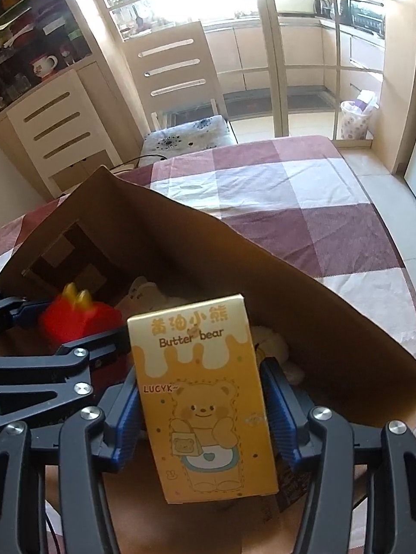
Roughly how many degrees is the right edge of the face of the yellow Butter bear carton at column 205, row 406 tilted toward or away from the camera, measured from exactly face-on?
Toward by 7°
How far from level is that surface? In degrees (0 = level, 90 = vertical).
18°
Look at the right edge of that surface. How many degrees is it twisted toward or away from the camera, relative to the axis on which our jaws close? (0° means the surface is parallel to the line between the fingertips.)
Toward by 7°
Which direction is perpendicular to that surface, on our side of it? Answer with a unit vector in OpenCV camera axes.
(-0.11, -0.20, -0.97)
